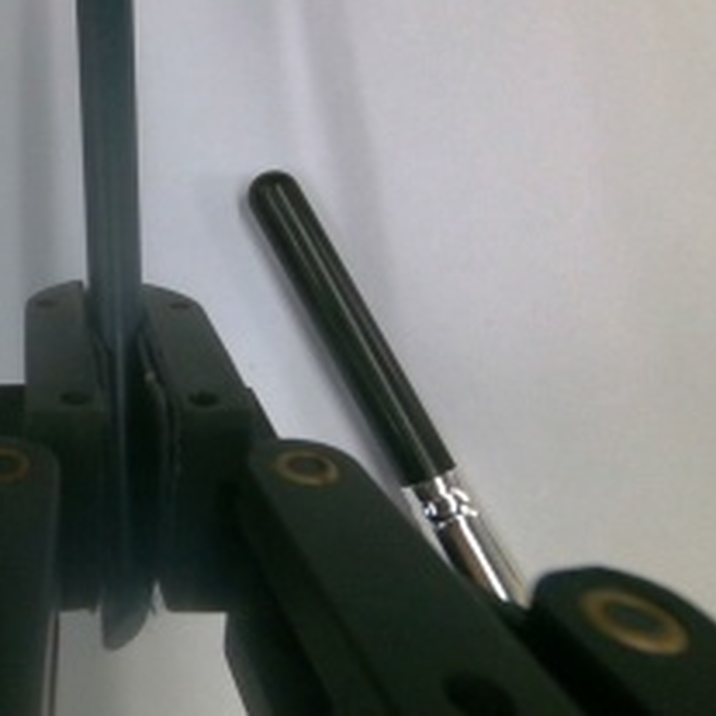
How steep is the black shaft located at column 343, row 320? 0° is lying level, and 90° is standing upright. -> 1 deg
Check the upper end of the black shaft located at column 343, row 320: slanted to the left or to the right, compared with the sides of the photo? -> Left
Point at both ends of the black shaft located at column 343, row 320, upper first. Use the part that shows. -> column 262, row 175 and column 432, row 477
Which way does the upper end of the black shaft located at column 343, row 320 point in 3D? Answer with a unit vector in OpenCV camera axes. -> [-0.46, -0.89, -0.01]
